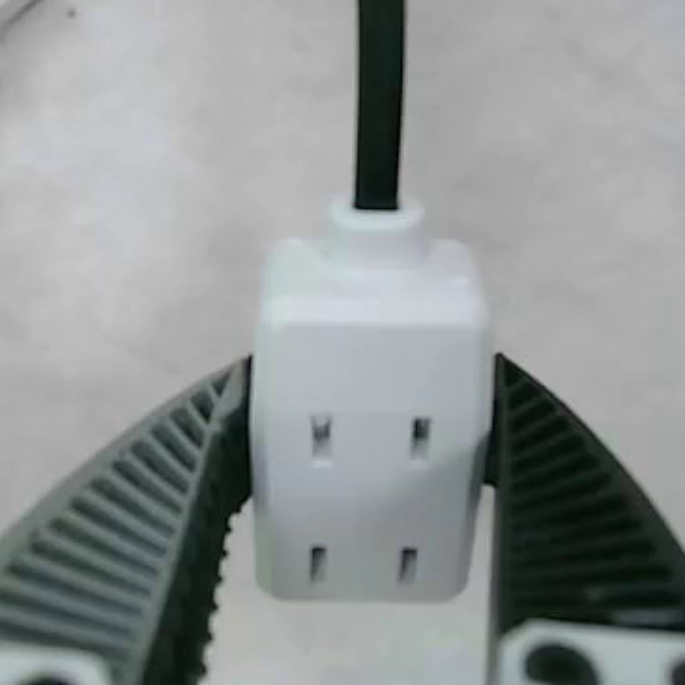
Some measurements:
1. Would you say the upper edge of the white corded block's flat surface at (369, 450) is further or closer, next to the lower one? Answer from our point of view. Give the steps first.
Normal (right, down, forward): x=0.02, y=0.44, z=-0.90
Result: Closer.
